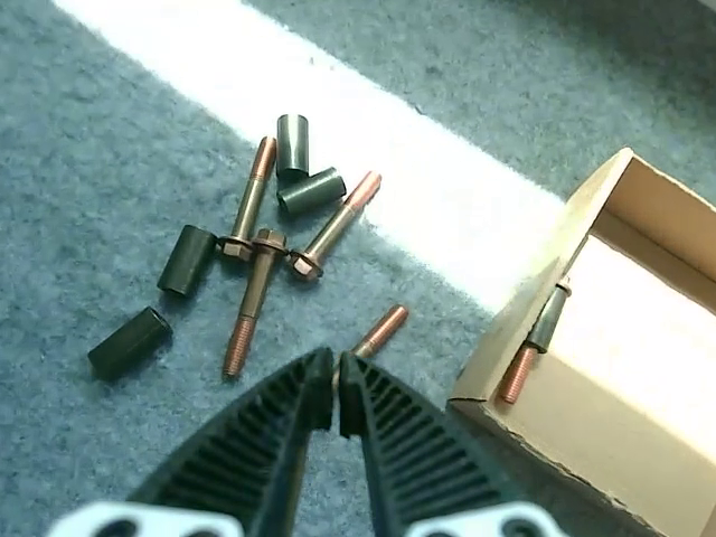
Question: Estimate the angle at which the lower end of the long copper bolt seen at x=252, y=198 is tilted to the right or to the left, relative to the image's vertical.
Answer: To the left by 17 degrees

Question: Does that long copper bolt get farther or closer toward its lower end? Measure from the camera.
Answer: Closer

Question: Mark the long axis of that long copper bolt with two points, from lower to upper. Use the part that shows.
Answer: x=233, y=257 and x=271, y=137

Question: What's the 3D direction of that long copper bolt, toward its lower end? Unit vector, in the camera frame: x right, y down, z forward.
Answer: [-0.18, 0.90, -0.40]

